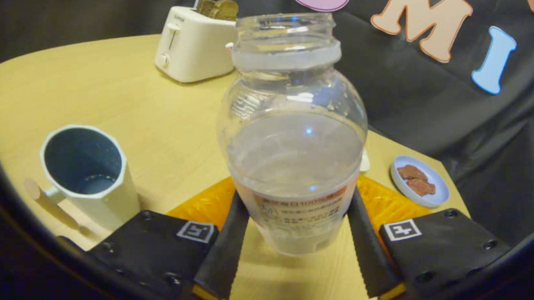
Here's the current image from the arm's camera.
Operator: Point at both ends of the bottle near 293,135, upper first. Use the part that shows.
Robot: 284,14 and 306,254
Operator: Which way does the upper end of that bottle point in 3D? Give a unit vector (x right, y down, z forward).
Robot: (-0.10, -0.92, -0.38)
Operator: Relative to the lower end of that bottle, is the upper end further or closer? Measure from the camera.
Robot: closer
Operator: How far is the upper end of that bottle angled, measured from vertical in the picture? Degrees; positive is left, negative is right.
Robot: 5
